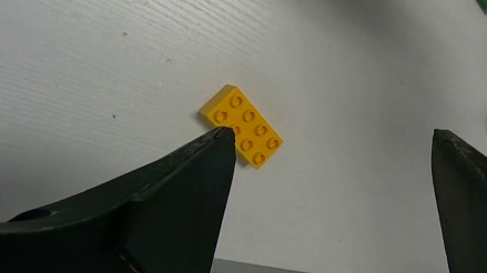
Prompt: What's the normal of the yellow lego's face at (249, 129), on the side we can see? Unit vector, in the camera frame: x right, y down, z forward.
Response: [0.40, 0.21, -0.89]

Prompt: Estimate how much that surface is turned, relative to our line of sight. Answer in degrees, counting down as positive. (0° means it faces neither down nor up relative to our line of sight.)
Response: 12

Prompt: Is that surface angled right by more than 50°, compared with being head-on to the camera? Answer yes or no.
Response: No.

